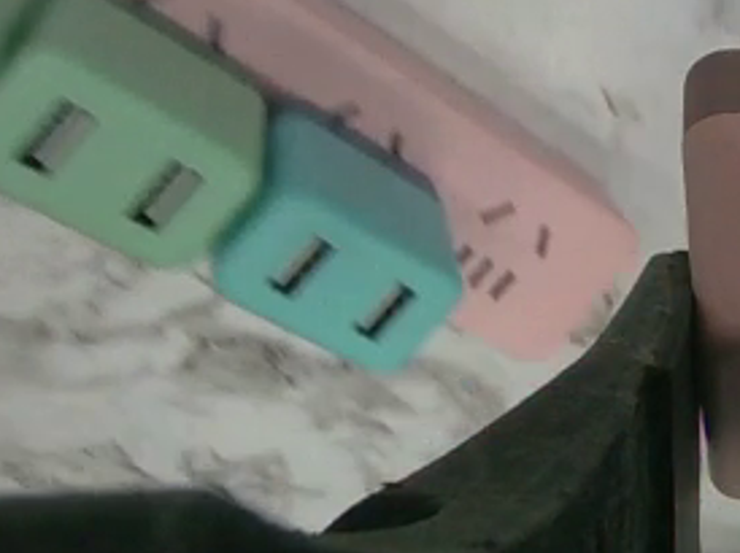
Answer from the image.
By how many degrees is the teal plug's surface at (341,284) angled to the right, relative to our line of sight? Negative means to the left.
5
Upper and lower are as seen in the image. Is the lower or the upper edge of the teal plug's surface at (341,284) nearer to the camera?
upper
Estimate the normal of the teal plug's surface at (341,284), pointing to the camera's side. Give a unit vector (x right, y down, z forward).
[0.09, 0.51, -0.85]
